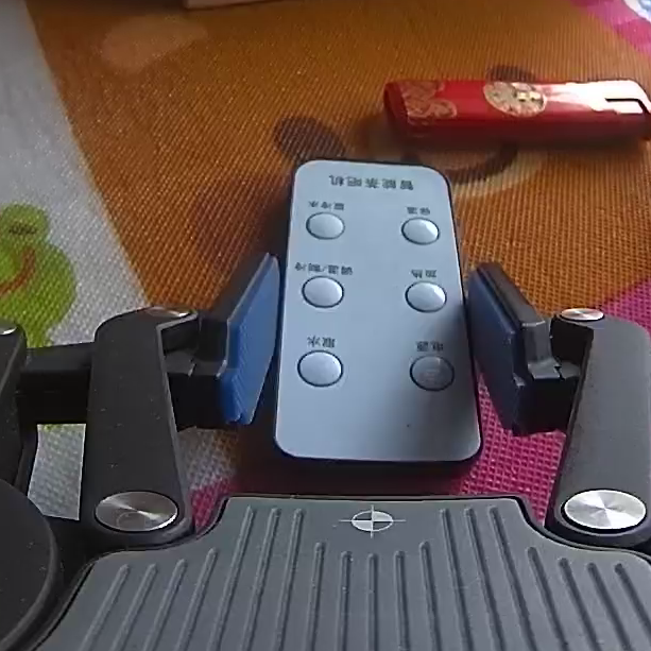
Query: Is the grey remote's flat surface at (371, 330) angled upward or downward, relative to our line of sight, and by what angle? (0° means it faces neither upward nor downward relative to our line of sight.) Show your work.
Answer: Normal (right, down, forward): [0.00, -0.59, -0.81]
Result: Up by 36°
